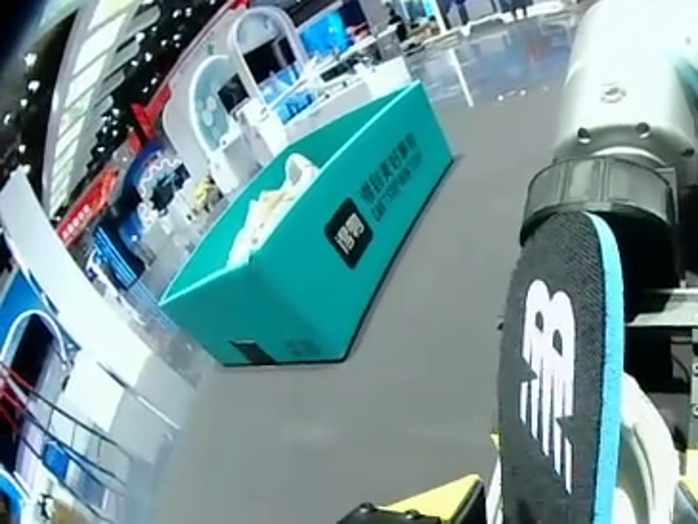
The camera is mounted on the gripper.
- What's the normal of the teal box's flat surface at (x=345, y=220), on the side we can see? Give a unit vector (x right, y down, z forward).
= [0.69, -0.14, -0.71]
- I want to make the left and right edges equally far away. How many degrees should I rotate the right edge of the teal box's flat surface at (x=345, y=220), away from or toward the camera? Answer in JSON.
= {"turn": "toward", "degrees": 44}
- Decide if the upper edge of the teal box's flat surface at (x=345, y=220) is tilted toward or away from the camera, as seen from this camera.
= Away
